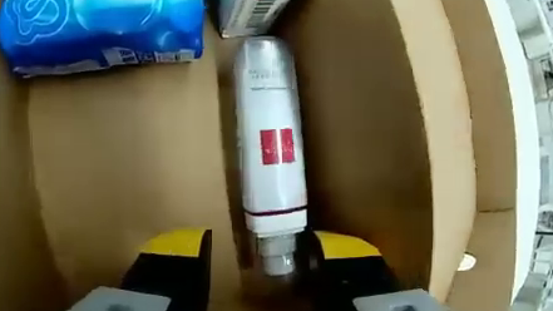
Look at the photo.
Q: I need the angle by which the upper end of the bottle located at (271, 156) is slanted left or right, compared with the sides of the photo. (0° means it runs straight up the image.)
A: 3° left
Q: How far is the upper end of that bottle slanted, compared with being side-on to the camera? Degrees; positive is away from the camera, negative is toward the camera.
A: -5
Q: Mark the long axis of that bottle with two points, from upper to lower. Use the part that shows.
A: (263, 36) and (277, 275)
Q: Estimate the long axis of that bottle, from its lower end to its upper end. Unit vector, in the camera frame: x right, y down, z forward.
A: x=-0.06, y=-1.00, z=-0.07
